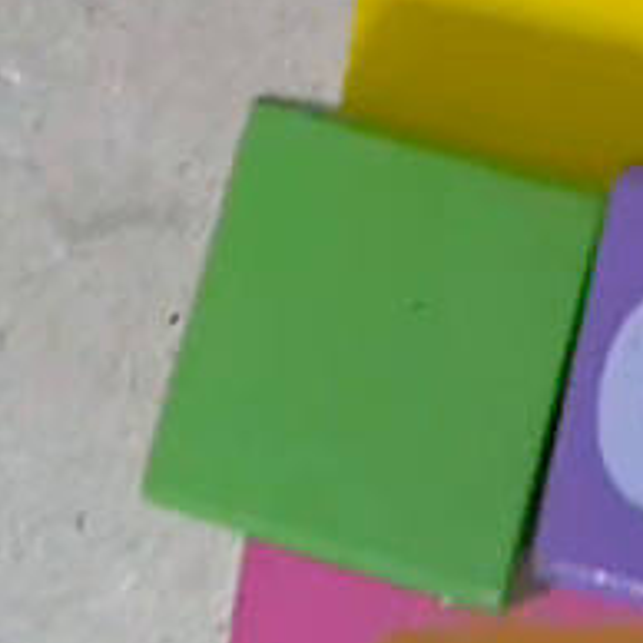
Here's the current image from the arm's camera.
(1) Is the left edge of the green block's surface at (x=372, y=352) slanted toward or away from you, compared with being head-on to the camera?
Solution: Away from me
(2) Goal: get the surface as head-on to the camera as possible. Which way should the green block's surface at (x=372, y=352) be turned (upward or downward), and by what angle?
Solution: Turn it 1° upward
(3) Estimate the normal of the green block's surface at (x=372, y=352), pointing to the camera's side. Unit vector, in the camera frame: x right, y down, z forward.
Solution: [-0.38, 0.01, -0.92]
